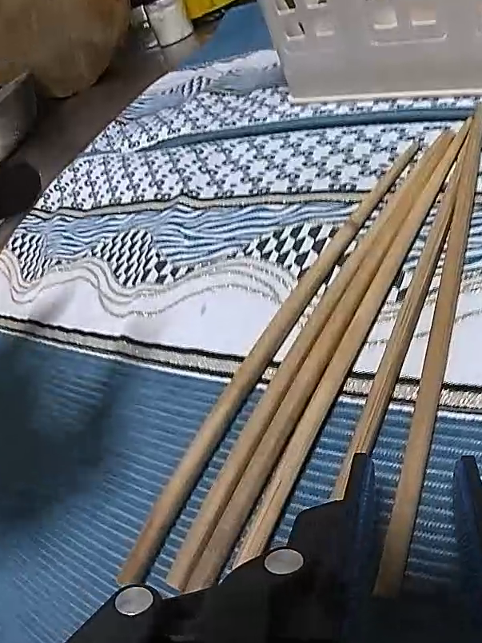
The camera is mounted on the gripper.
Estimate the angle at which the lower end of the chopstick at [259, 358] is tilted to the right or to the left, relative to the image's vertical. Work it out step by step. Ends: lower [123, 585]; upper [417, 142]
Result: 34 degrees left
